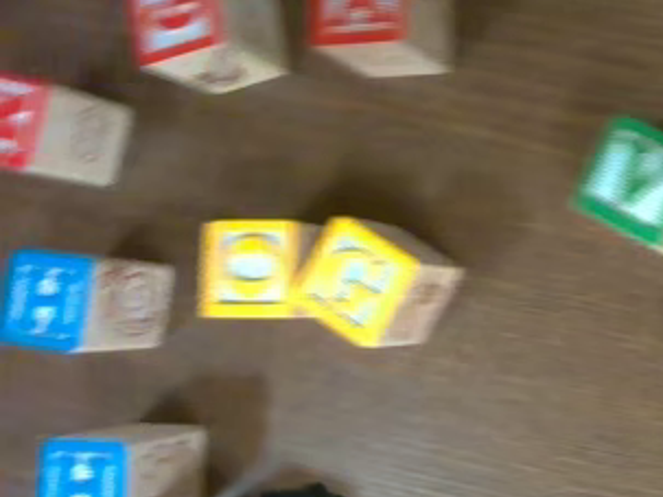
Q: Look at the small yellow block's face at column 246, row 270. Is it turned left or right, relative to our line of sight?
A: Left.
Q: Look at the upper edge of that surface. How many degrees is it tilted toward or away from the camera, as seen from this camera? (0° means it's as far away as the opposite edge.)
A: Away by 1 degree.
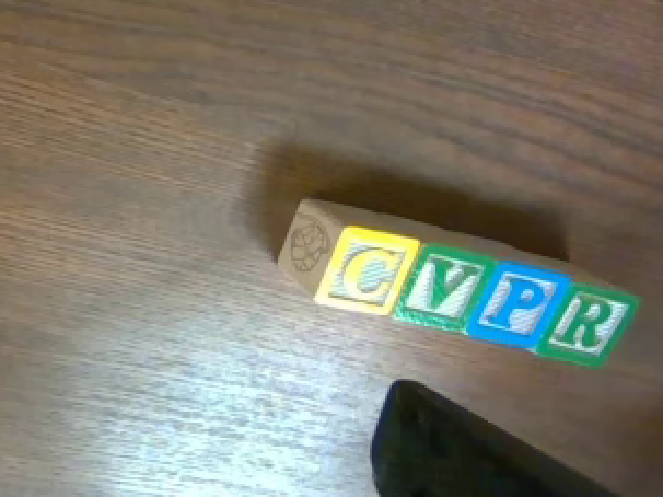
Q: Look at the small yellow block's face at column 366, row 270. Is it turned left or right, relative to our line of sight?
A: Right.
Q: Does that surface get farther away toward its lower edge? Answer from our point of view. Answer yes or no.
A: Yes.
